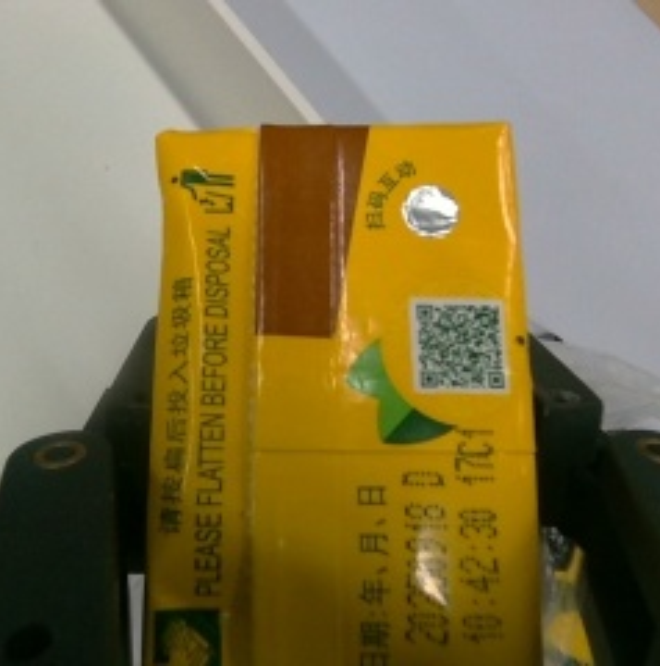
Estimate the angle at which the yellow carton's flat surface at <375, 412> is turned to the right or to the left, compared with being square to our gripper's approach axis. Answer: To the left by 3 degrees
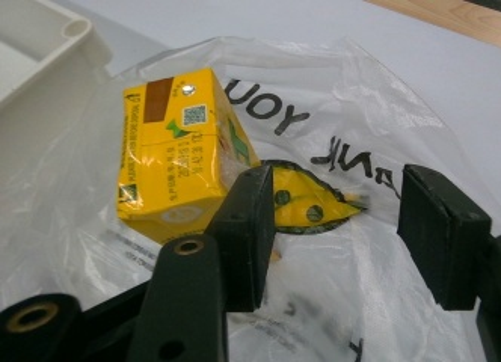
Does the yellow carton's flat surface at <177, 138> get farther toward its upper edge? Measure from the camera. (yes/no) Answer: Yes
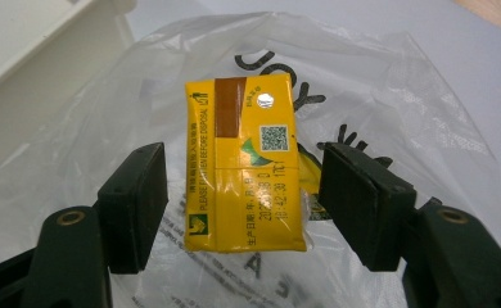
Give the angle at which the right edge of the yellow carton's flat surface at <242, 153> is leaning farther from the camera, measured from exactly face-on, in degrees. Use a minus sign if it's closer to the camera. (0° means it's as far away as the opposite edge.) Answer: 0
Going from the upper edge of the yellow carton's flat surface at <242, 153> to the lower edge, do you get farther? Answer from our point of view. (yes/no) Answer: No
